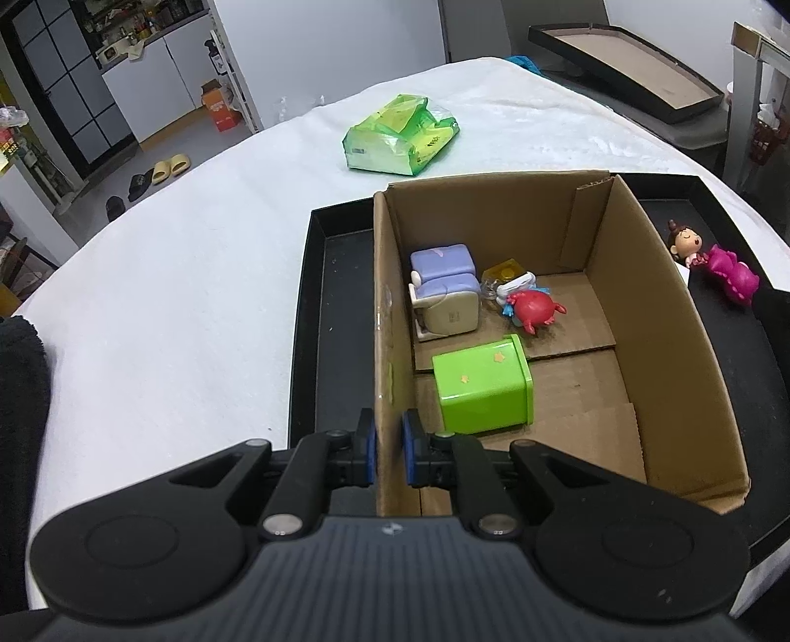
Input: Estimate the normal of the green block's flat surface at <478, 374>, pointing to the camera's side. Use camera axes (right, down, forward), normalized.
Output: [-0.21, -0.53, -0.82]
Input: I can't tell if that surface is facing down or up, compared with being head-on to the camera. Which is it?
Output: up
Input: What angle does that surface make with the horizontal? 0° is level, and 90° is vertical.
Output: 3°
